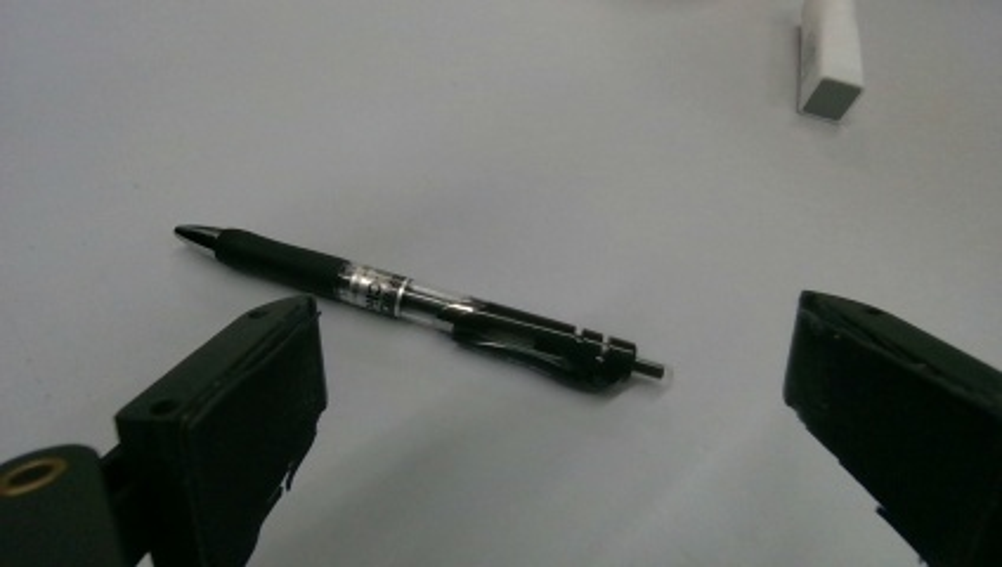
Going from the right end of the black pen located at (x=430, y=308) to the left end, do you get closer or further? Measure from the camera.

Further.

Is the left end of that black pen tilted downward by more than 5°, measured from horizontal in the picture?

No.

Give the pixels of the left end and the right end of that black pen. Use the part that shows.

(x=175, y=230) and (x=661, y=378)

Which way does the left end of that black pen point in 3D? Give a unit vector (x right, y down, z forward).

(-0.96, -0.28, 0.09)

